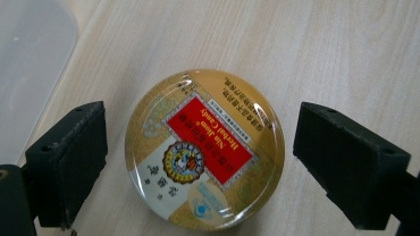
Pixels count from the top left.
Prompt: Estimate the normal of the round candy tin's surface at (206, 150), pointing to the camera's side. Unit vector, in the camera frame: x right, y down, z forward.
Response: x=0.07, y=-0.15, z=-0.99

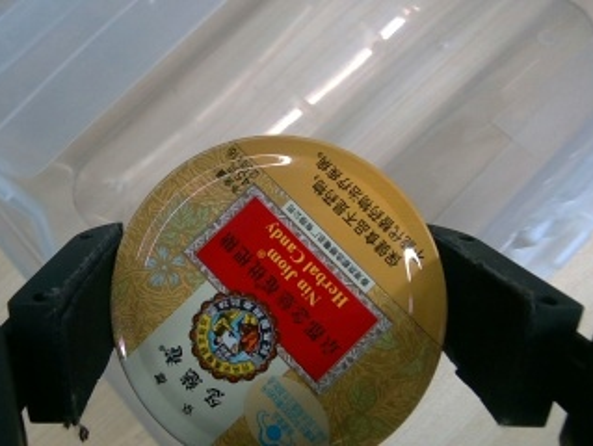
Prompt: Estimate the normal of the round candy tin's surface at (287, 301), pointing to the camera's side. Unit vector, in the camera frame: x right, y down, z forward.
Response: x=0.11, y=-0.07, z=-0.99

